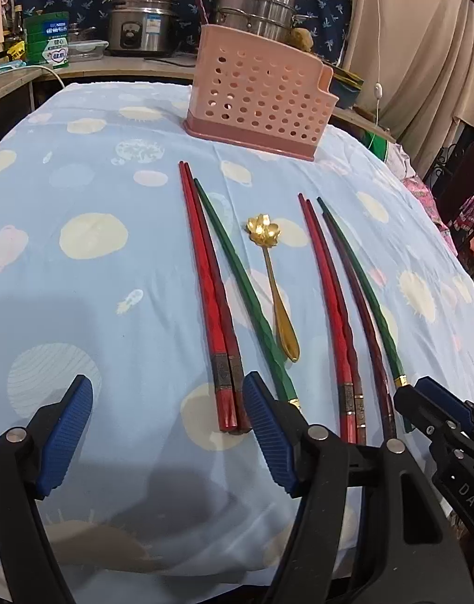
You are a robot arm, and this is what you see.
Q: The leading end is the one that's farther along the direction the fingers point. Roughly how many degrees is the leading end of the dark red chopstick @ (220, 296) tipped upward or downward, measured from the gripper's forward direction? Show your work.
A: Ends: upper (186, 162); lower (246, 431)
Axis, lower to upper (right, down, forward): x=-0.21, y=-0.83, z=0.52
Fingers: x=-0.25, y=-0.27, z=0.93
Result: 41° upward
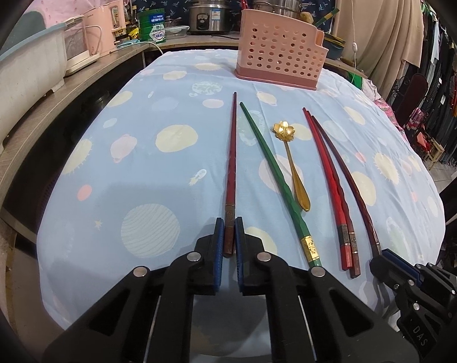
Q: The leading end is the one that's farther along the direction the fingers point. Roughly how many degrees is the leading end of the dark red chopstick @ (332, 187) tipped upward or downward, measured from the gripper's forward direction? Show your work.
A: Ends: upper (303, 107); lower (347, 270)
Axis, lower to upper (right, down, forward): x=0.12, y=-0.78, z=0.61
Fingers: x=-0.01, y=-0.29, z=0.96
Result: 35° upward
